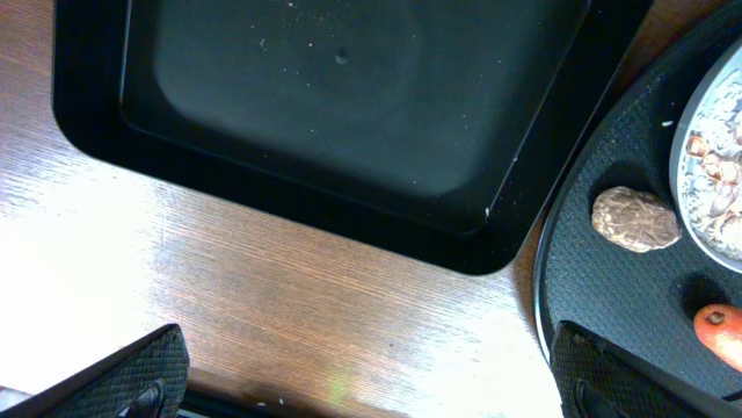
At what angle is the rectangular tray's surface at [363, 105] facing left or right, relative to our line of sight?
2 deg left

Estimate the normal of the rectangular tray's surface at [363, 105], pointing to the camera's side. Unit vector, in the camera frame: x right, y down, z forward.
[-0.02, 0.35, -0.94]

